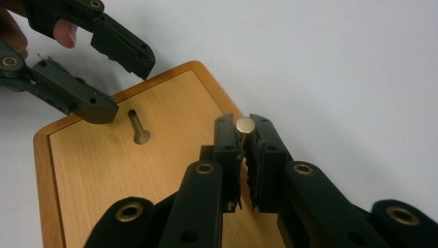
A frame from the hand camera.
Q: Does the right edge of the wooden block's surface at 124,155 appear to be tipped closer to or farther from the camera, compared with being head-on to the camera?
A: Closer to the camera.
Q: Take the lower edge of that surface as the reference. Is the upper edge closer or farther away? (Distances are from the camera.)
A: Farther away.
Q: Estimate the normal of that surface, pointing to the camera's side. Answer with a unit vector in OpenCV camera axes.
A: (-0.08, -0.52, -0.85)
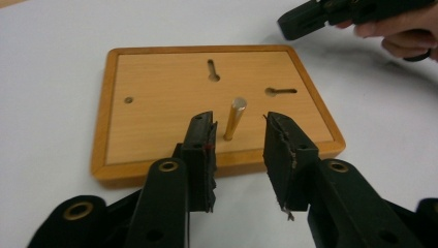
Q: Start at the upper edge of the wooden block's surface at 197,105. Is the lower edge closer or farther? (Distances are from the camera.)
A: Closer.
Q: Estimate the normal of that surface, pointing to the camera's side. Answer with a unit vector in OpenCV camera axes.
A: (0.10, -0.58, -0.81)
